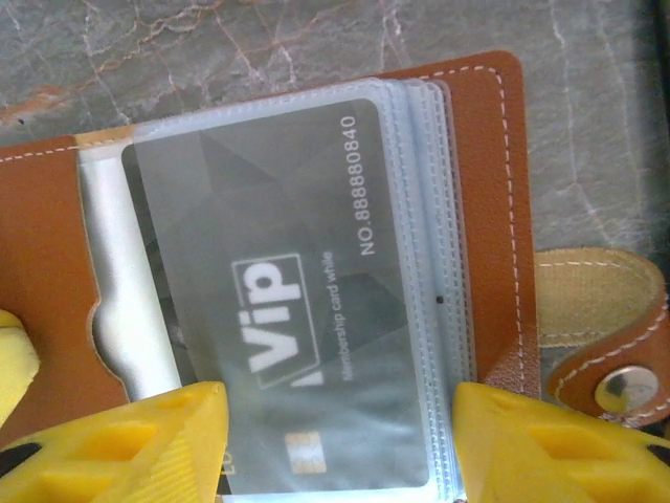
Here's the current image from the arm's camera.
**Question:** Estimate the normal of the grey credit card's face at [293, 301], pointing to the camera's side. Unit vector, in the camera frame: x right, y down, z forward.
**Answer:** [-0.17, 0.23, -0.96]

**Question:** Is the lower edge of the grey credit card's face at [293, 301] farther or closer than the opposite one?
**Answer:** Farther

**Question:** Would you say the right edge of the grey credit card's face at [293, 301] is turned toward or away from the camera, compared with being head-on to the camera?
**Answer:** Toward

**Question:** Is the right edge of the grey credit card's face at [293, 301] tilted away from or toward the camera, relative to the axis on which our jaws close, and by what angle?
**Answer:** 9 deg toward

